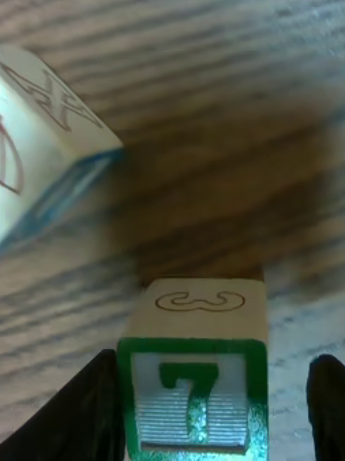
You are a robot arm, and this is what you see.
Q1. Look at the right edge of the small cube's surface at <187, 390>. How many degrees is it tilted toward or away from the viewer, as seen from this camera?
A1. Toward by 8 deg.

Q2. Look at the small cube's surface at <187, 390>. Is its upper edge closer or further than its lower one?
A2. Closer.

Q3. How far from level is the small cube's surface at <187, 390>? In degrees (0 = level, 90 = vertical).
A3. 3 deg.

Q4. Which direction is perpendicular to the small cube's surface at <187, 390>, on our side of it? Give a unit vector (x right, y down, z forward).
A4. (-0.15, 0.25, -0.96)

